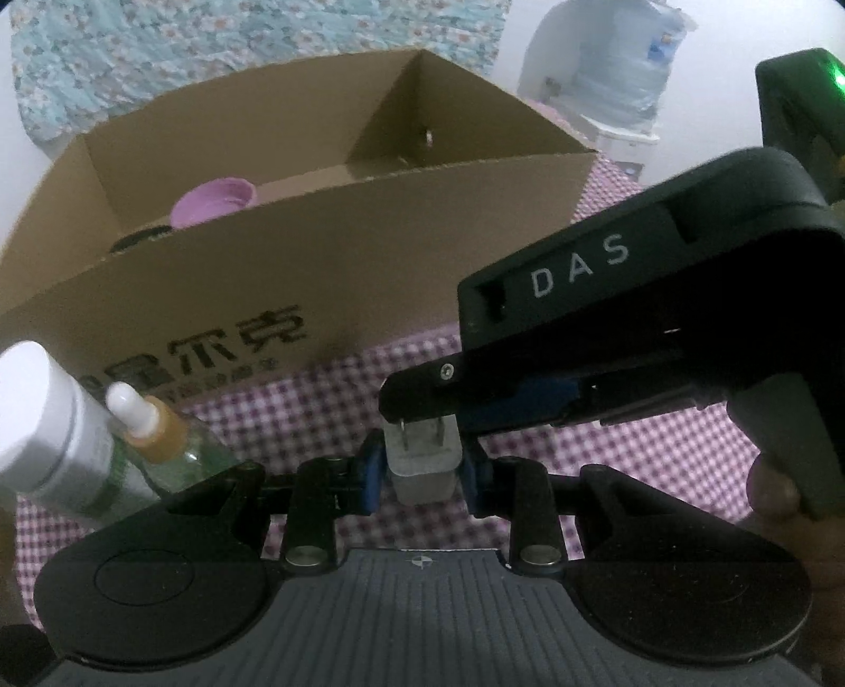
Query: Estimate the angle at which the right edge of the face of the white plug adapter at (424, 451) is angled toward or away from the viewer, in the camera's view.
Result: Toward the viewer by 3 degrees
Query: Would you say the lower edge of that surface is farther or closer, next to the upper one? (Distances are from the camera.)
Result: Closer
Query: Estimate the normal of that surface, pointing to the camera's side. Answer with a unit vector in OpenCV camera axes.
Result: x=-0.05, y=-0.47, z=-0.88
